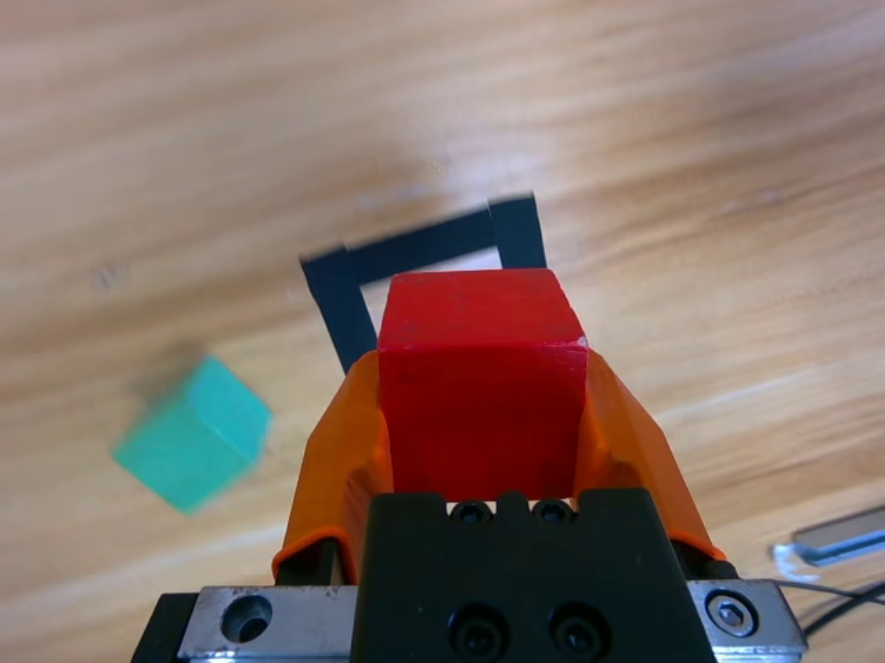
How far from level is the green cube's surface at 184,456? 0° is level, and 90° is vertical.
1 deg
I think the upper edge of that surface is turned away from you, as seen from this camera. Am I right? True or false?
False
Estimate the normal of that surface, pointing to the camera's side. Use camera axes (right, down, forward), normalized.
[0.12, 0.37, -0.92]
